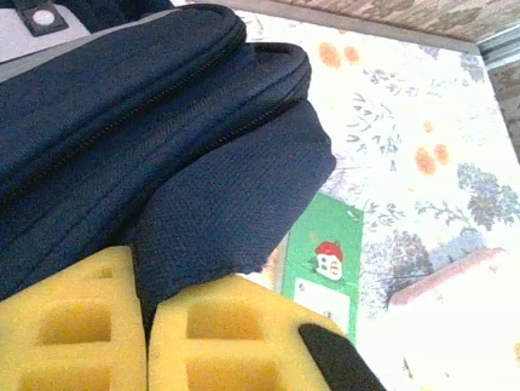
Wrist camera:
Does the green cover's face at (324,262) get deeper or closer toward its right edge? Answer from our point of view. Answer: Deeper
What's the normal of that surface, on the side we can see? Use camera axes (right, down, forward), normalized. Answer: (0.61, -0.14, -0.78)
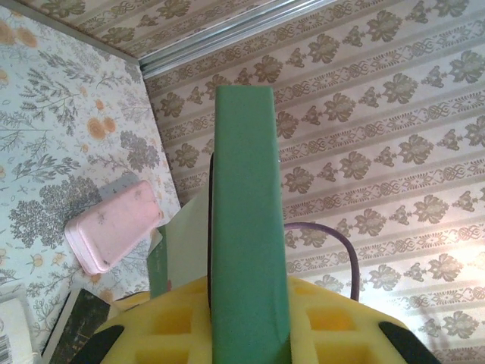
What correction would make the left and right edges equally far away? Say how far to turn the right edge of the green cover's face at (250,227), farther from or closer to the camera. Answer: Turn it 4° closer to the camera
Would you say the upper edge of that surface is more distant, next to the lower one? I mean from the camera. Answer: Yes
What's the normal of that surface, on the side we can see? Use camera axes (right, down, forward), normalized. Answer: (0.05, -0.40, -0.91)
